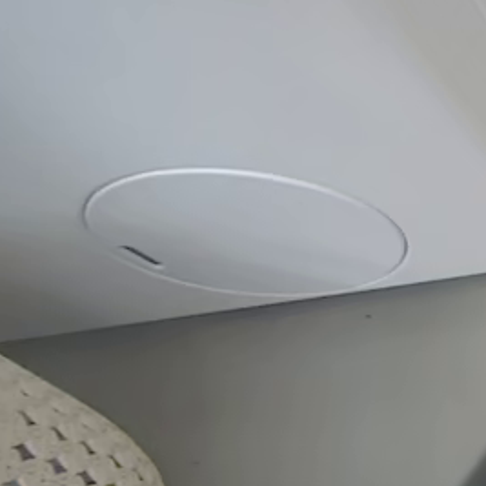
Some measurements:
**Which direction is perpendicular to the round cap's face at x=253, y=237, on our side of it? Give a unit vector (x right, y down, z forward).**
[-0.17, 0.89, -0.41]

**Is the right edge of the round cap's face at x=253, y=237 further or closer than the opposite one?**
Closer.

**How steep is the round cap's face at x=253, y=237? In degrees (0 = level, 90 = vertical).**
90 degrees.

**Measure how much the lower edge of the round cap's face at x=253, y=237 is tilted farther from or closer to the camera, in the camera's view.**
Farther from the camera by 65 degrees.

